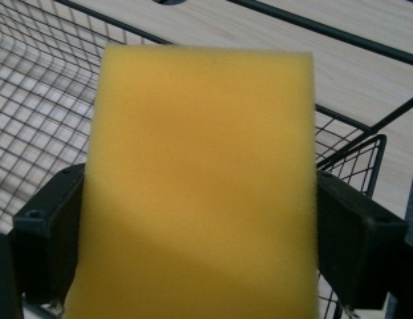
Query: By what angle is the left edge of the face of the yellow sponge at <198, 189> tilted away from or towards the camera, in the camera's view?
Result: 4 degrees towards
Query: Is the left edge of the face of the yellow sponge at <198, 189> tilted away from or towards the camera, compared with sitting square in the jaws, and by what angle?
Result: 3 degrees away
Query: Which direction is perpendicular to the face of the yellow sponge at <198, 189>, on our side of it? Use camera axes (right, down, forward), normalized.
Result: (0.09, -0.16, -0.98)
